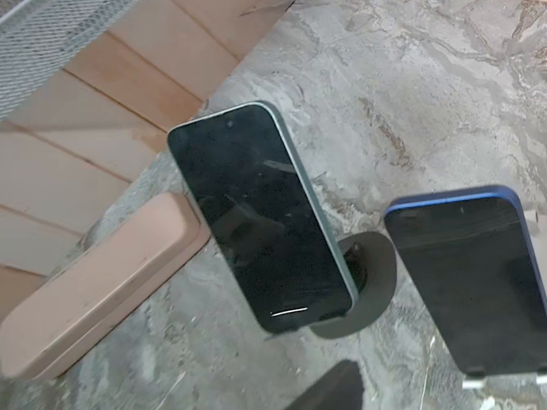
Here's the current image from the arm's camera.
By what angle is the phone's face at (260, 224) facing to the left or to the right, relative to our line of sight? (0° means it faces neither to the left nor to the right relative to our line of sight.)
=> Left by 34 degrees.
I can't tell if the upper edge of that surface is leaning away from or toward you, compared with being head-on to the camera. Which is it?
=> Toward.
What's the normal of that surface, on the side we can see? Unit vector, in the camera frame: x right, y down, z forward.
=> [-0.50, 0.35, -0.79]
